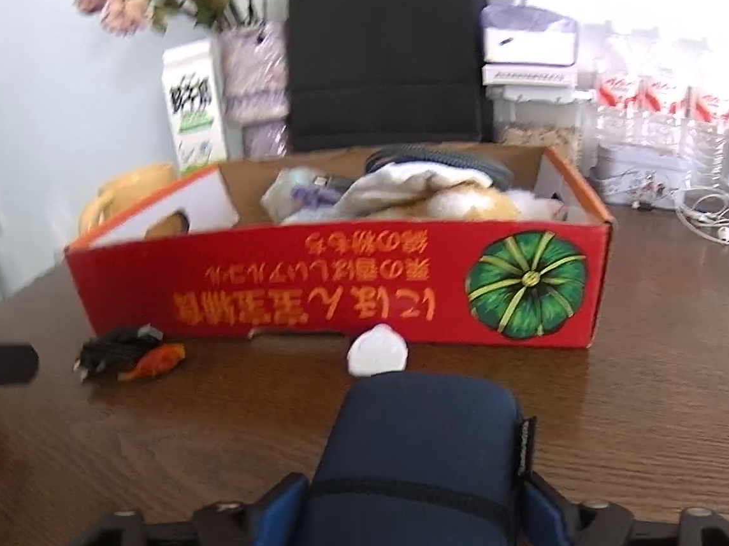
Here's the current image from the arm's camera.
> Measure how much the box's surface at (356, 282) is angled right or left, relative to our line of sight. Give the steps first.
Normal (right, down, forward): x=-0.20, y=0.46, z=-0.87
Result: 14 deg left.
